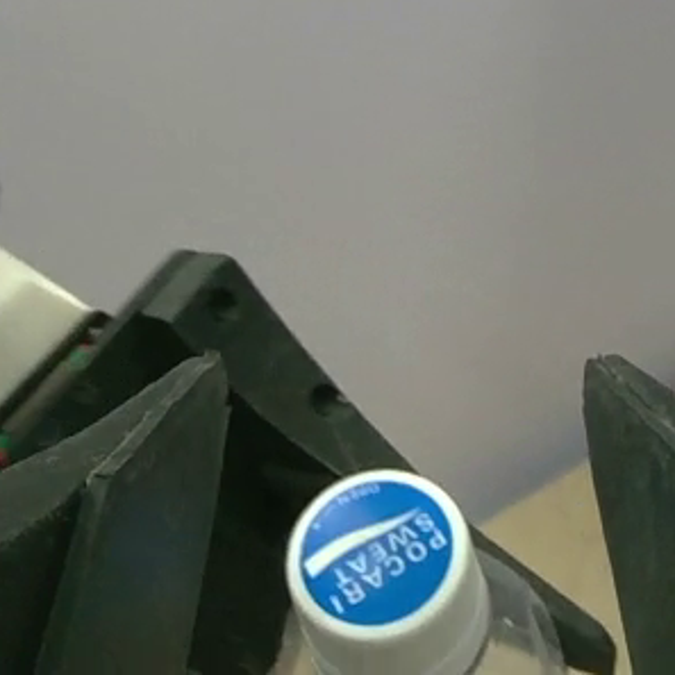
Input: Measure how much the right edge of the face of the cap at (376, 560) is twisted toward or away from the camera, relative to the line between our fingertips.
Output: 11 degrees toward
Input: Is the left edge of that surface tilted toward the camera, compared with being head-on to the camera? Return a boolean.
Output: false
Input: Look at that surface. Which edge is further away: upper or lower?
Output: upper
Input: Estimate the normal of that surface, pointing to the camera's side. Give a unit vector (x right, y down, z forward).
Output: (-0.24, -0.58, -0.78)
